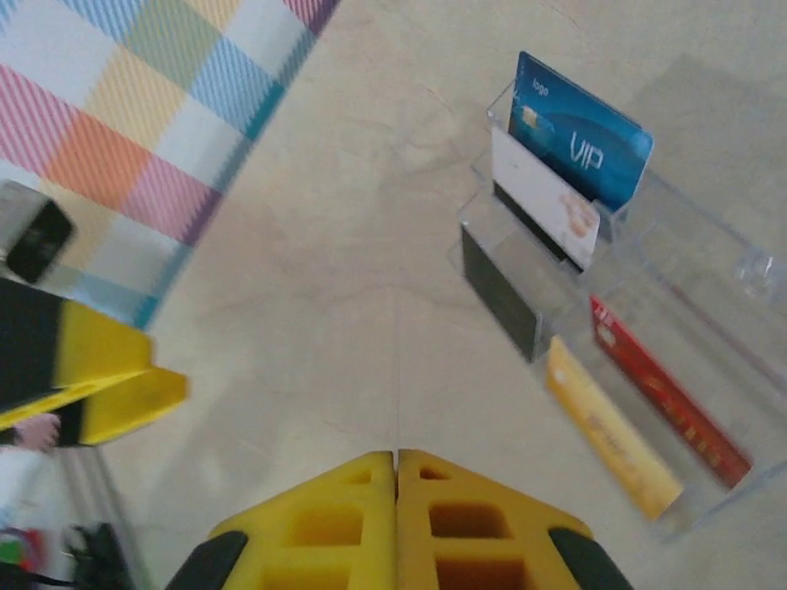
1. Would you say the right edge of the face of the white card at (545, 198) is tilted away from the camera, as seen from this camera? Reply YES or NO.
NO
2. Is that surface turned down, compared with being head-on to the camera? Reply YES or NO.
YES
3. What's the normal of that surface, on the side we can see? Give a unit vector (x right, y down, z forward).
x=-0.90, y=0.40, z=-0.15
